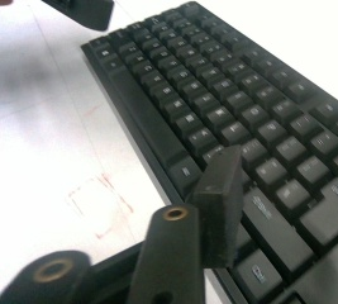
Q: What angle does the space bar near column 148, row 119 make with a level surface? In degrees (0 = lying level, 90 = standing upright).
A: 1 deg
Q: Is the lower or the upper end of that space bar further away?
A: upper
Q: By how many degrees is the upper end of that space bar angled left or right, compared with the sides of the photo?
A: left by 34 deg
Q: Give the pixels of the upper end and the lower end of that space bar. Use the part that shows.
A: column 115, row 71 and column 177, row 161
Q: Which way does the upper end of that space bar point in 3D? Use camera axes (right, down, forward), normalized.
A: x=-0.39, y=-0.61, z=0.69
